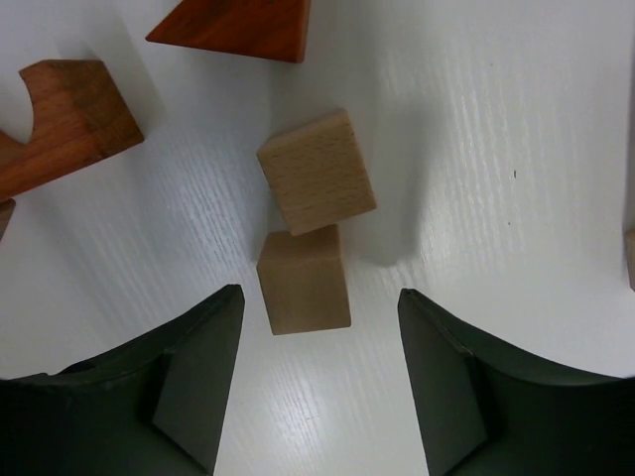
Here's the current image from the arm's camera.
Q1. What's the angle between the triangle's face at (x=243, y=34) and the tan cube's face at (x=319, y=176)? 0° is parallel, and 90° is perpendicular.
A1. 4°.

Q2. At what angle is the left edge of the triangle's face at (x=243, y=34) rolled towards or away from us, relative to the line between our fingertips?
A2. 0°.

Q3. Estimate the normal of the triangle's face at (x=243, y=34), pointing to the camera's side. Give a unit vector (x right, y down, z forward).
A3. [0.00, 0.47, -0.88]

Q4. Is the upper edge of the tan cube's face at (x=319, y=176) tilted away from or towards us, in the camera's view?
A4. Towards.

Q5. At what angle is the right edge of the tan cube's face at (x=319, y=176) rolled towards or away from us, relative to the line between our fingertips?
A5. 0°.

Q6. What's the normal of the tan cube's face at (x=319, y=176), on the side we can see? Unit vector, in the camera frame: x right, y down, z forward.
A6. [-0.01, 0.41, -0.91]

